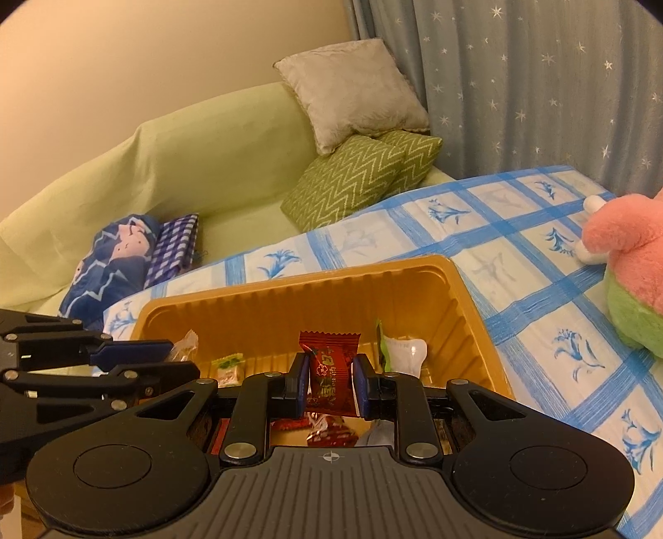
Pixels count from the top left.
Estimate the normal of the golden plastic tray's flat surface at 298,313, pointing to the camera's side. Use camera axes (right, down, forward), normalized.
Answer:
[0.01, 0.42, -0.91]
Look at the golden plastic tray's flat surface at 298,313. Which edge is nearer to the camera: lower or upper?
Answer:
Upper
